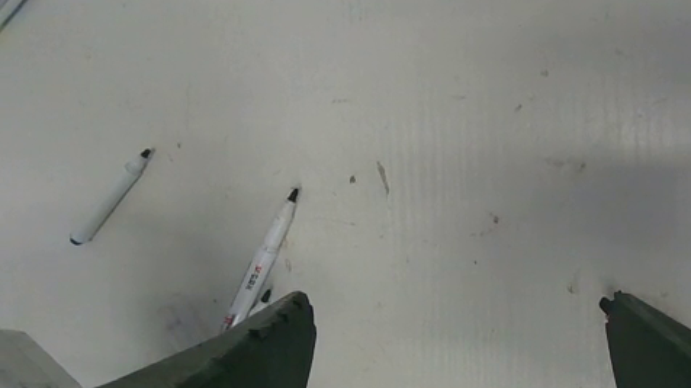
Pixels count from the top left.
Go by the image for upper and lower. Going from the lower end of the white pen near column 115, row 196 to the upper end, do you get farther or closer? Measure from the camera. Closer.
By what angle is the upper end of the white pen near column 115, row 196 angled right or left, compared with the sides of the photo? Right by 37°.
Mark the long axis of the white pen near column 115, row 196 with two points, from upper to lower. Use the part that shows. column 151, row 148 and column 77, row 245
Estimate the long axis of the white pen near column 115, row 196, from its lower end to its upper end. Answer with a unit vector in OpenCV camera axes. [0.62, -0.61, -0.49]
